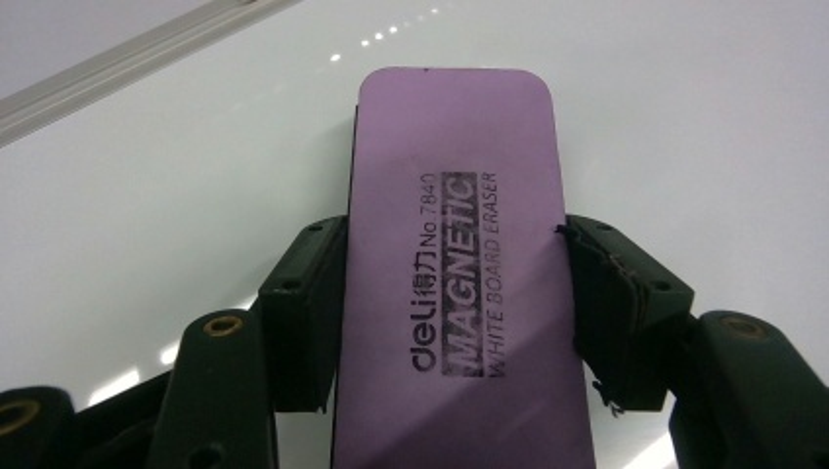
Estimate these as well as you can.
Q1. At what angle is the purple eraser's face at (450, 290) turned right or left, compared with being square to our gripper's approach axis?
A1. right by 1 degree

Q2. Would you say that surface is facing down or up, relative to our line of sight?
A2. up

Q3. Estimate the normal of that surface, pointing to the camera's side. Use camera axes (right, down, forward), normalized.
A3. (0.02, -0.35, -0.94)

